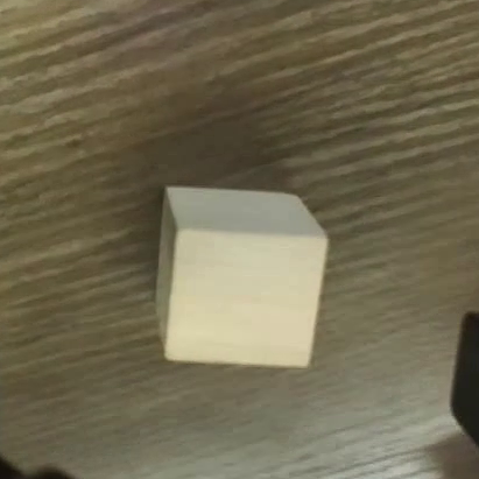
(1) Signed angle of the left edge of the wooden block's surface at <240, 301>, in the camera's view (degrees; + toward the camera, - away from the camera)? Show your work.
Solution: Normal (right, down, forward): (0.08, 0.27, -0.96)
Result: 5
